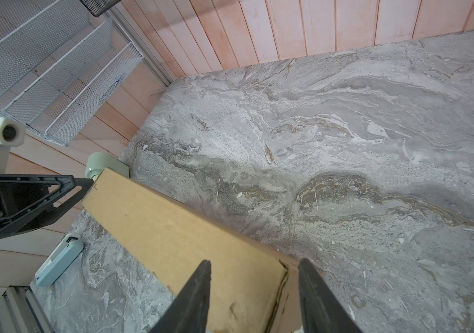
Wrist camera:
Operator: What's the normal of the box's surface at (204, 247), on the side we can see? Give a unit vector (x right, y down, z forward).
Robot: (-0.45, -0.50, -0.74)
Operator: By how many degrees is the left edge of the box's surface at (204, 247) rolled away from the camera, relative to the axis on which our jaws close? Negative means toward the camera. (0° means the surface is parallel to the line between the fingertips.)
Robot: 23
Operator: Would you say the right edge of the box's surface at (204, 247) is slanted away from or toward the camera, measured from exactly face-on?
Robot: toward the camera
